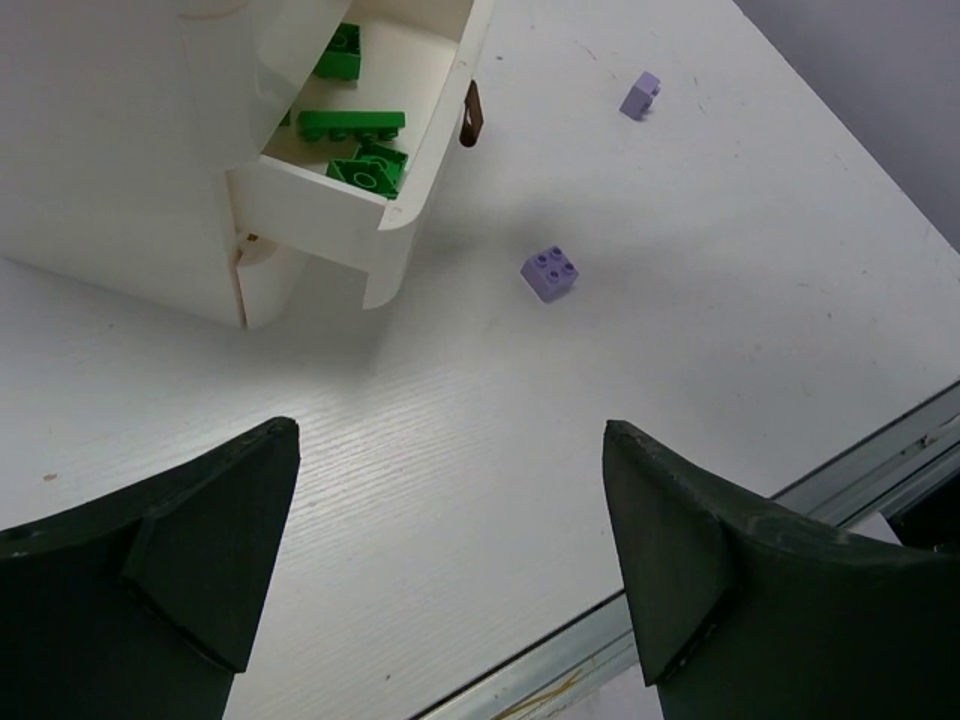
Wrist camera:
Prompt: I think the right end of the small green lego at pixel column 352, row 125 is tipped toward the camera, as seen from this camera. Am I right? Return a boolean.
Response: False

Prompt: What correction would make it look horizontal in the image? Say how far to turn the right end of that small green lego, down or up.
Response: Turn it up by 2 deg.

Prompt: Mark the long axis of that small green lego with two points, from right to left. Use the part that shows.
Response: column 404, row 126 and column 298, row 123

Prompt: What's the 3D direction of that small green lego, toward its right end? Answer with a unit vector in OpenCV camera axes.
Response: [0.94, -0.09, 0.33]

